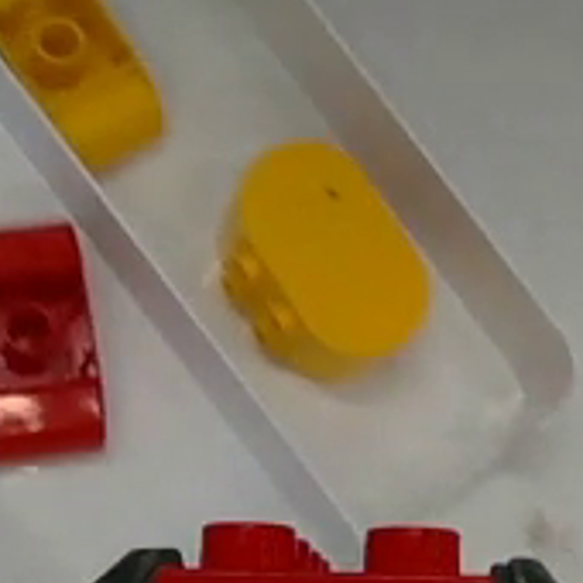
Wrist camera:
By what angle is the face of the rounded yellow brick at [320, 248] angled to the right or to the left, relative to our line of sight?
14° right
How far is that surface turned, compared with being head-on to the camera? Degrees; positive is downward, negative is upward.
-18
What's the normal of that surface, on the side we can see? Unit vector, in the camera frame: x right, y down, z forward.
(0.21, -0.27, -0.94)
